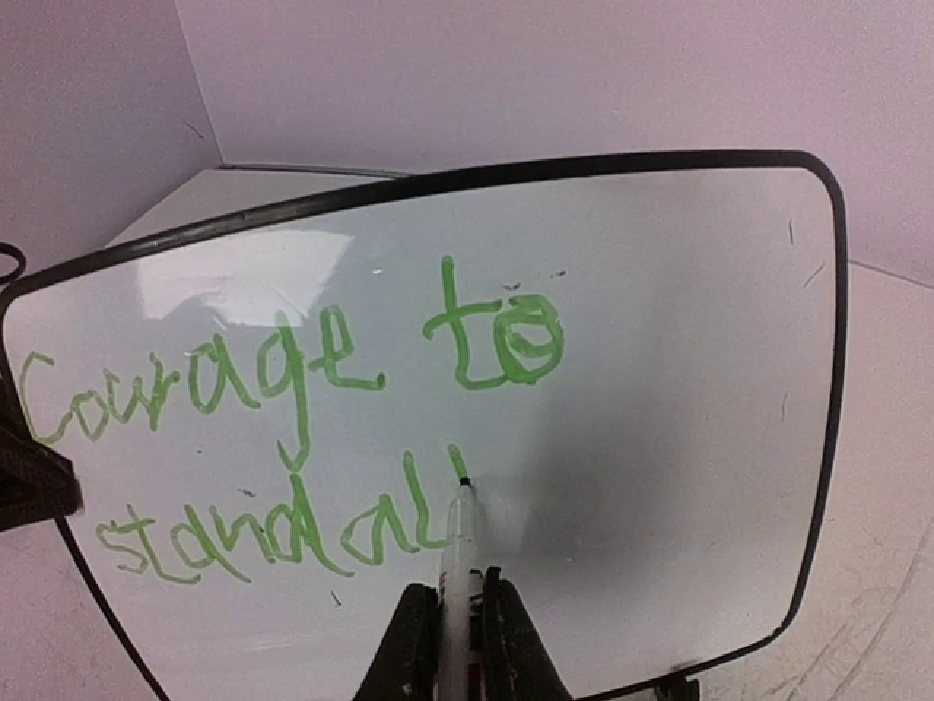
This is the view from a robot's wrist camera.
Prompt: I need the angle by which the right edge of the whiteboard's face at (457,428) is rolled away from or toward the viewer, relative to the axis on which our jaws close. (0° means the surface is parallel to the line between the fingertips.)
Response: Away by 1 degree.

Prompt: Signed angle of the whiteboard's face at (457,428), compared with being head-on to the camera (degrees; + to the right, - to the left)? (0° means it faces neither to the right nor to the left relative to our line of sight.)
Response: 2

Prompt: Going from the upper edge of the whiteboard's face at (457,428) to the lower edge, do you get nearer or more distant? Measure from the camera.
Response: More distant.

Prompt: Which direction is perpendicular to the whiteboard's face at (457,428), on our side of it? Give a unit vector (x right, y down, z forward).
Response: (0.05, 0.22, -0.97)

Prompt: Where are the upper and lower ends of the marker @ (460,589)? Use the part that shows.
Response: (462,478) and (459,700)

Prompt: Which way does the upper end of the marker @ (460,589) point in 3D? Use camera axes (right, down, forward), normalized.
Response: (-0.01, -0.12, 0.99)

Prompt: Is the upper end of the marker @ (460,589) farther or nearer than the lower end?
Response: Farther.

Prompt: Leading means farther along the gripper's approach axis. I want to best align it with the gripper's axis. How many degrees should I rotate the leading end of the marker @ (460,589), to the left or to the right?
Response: Turn it left by 1 degree.

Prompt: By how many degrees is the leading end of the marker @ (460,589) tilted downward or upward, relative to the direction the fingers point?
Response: Down by 19 degrees.

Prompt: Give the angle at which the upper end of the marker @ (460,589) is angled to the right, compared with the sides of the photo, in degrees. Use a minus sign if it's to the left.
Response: 1

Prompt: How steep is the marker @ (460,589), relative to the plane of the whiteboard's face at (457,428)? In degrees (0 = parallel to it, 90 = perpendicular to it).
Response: 84 degrees.

